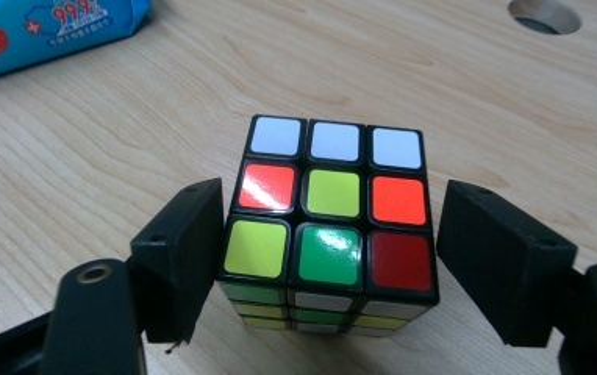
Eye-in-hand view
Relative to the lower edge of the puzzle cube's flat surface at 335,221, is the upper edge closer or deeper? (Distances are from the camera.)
Deeper.

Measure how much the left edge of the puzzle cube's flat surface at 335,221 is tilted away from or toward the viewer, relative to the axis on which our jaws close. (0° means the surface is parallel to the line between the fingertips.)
Away by 3°.

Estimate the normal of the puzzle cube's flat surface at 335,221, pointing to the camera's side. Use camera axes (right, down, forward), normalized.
x=-0.04, y=-0.55, z=-0.83

